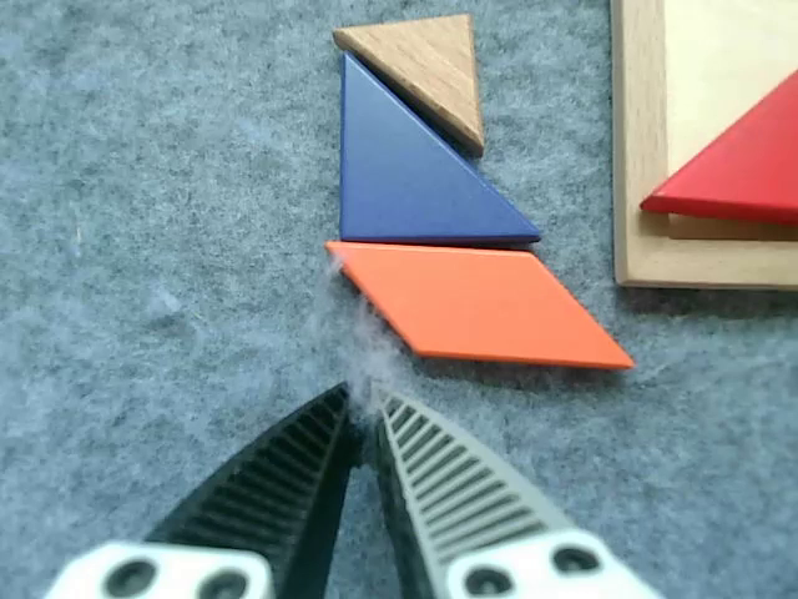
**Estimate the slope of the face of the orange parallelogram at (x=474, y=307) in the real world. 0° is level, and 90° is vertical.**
1°.

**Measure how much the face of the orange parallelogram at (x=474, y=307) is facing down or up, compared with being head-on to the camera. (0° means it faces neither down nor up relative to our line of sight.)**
8° up.

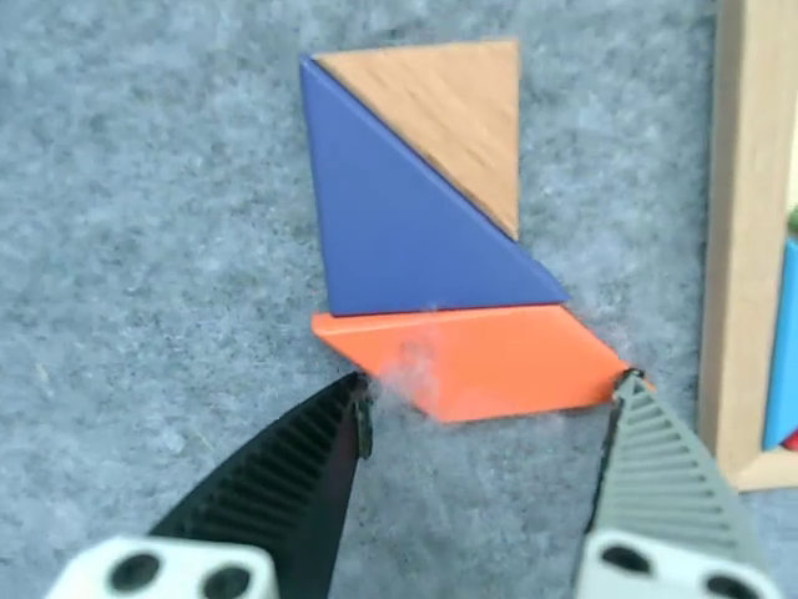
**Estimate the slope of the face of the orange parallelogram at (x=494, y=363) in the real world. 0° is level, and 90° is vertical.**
5°.

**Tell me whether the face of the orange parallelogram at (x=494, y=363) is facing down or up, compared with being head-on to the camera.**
Down.

